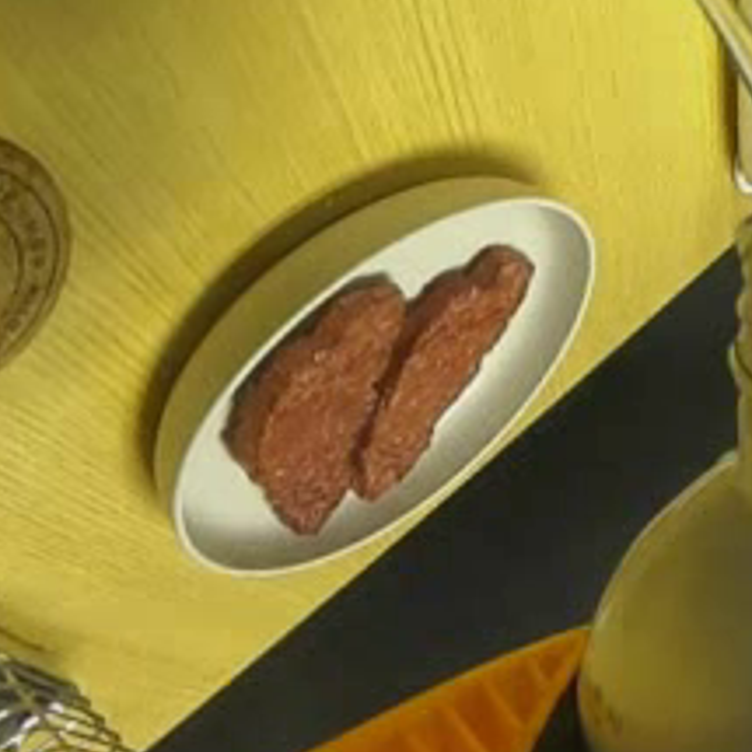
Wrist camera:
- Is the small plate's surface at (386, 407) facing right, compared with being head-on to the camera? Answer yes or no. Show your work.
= Normal (right, down, forward): (0.66, 0.59, -0.46)
Result: yes
